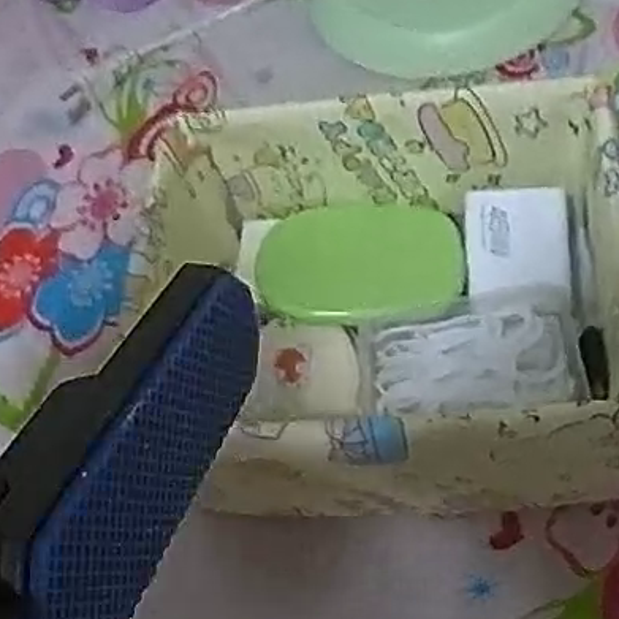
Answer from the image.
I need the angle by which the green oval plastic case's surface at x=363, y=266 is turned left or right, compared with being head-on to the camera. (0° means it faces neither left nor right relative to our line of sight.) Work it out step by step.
Normal (right, down, forward): x=-0.18, y=-0.61, z=-0.78
Result: 10° left.

